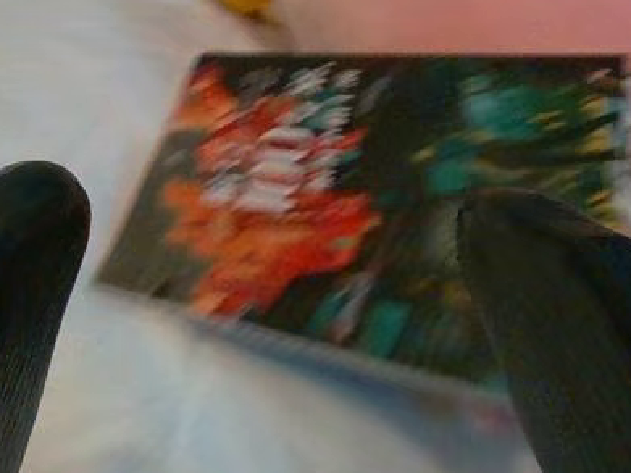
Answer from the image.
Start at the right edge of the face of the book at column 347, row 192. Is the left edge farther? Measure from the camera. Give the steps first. Normal (right, down, forward): (-0.22, -0.39, -0.89)
Result: yes
